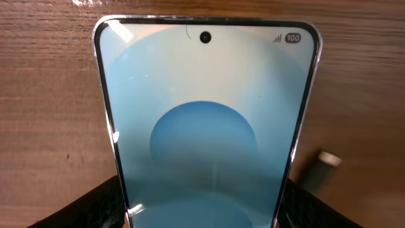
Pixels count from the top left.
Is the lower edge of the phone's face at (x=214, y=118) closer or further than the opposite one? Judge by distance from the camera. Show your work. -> Normal (right, down, forward): (0.00, 0.38, -0.92)
Result: Further
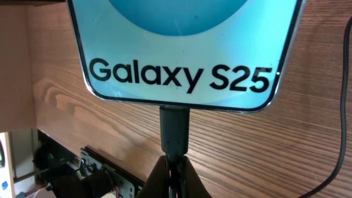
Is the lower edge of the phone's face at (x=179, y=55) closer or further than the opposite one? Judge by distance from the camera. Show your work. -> Normal (right, down, forward): (-0.14, 0.41, -0.90)
Result: Further
